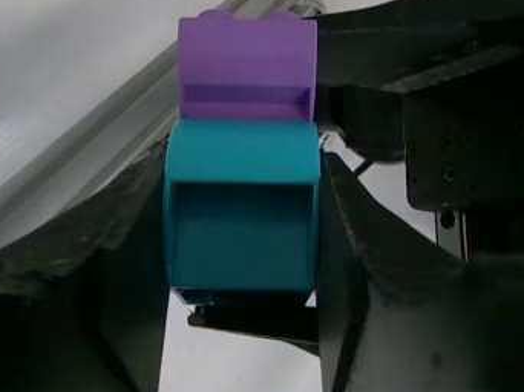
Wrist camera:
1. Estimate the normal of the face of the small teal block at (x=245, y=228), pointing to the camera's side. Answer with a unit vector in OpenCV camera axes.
(0.02, 0.01, -1.00)
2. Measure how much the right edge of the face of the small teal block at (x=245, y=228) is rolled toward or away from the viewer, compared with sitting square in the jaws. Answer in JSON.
{"direction": "away", "degrees": 2}
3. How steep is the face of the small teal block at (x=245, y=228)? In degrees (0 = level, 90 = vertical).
54 degrees
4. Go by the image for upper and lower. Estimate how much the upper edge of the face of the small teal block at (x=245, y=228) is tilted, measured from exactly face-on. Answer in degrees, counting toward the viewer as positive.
4
